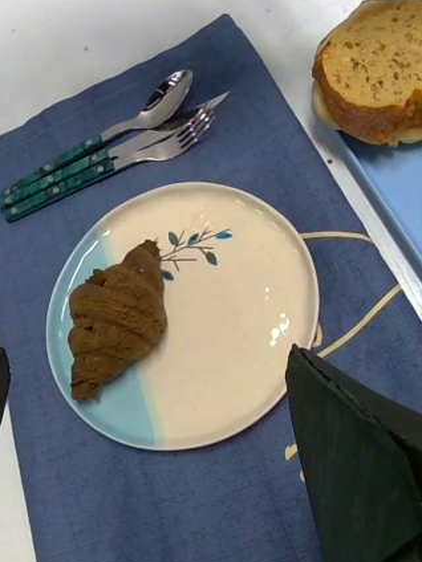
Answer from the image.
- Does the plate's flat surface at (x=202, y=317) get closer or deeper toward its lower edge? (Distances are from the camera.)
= closer
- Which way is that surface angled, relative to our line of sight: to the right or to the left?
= to the left
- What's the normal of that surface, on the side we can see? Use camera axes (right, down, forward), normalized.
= [-0.25, -0.40, -0.88]
